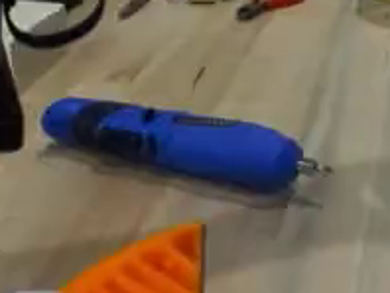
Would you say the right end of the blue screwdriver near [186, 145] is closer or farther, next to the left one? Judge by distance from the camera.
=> Closer.
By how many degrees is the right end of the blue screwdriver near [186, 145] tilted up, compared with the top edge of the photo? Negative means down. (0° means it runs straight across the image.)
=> -11
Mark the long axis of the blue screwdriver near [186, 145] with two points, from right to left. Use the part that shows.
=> [329, 174] and [42, 115]
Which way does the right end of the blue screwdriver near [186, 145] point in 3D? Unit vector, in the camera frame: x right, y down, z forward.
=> [0.91, 0.19, -0.37]
